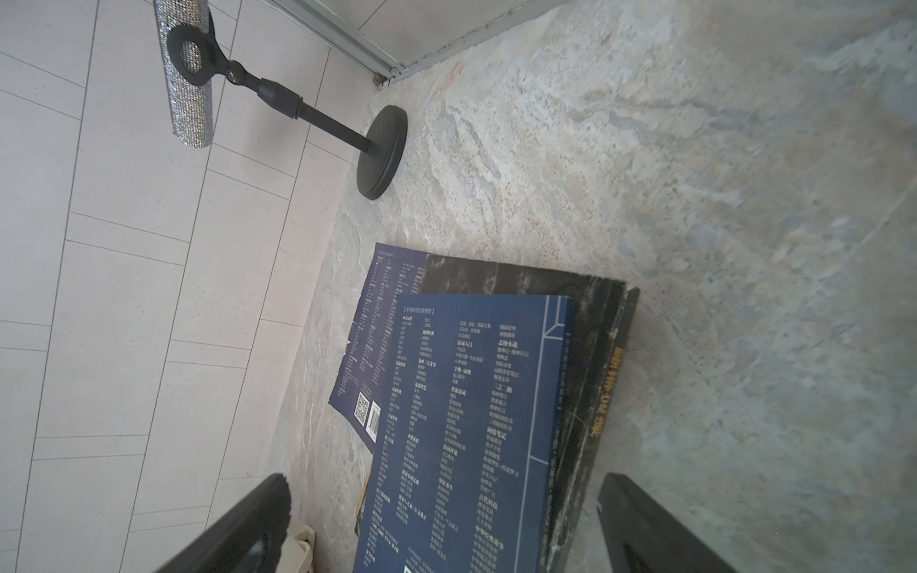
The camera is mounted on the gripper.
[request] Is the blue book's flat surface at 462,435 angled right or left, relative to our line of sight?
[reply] left
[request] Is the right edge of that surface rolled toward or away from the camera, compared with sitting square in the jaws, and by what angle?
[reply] 49 degrees toward the camera
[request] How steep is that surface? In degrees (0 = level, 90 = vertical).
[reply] 1 degree
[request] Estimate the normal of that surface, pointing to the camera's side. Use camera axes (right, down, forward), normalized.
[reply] x=-0.74, y=-0.21, z=-0.64
